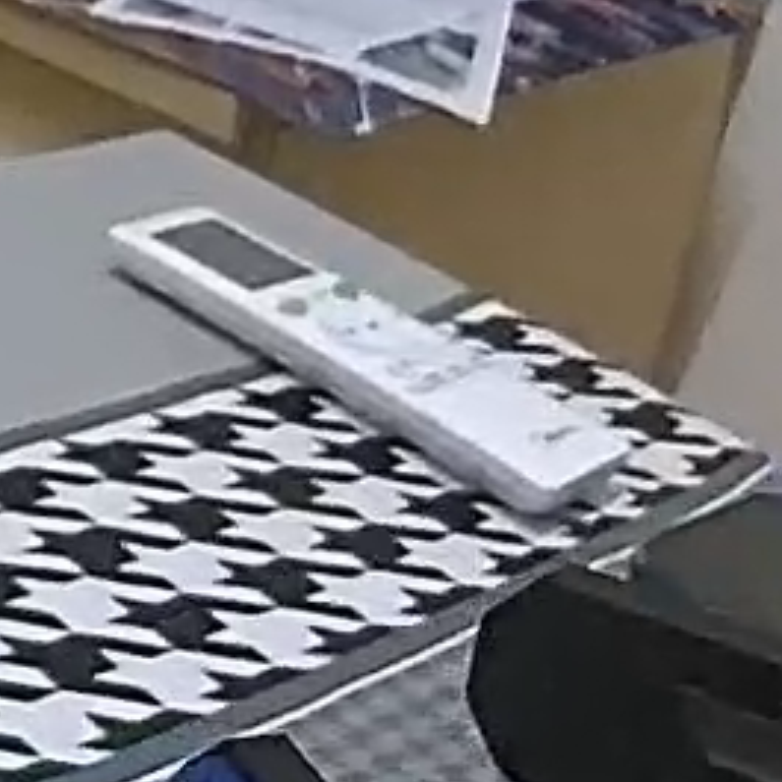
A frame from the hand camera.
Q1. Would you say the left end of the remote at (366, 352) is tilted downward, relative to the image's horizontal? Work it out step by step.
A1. Ends: left (116, 213); right (609, 495)
Result: No.

